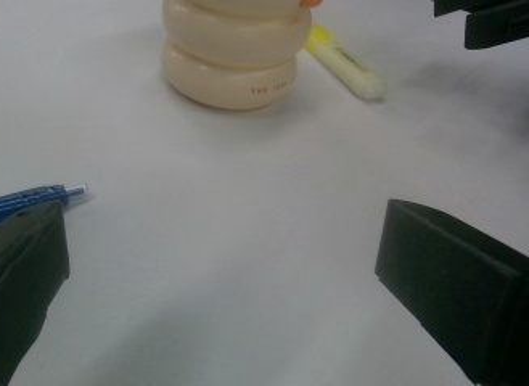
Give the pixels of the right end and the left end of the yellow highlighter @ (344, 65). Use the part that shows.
(381, 98) and (308, 32)
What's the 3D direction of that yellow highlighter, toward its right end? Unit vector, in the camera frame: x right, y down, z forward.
[0.39, 0.73, -0.56]
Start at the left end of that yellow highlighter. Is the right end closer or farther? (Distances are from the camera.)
Closer.
